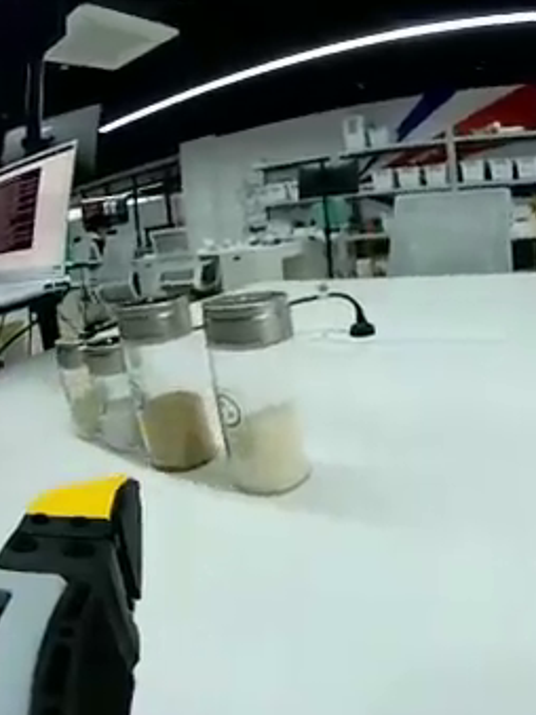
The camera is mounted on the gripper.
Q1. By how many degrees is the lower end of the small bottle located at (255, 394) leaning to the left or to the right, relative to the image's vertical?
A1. right by 7 degrees

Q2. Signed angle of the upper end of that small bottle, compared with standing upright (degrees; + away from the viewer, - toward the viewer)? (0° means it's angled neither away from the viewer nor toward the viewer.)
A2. 5

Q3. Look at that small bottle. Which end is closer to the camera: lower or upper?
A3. upper

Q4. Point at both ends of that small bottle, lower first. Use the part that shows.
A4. (270, 494) and (245, 293)

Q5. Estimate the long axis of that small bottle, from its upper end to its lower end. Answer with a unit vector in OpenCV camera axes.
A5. (0.09, 0.98, 0.20)

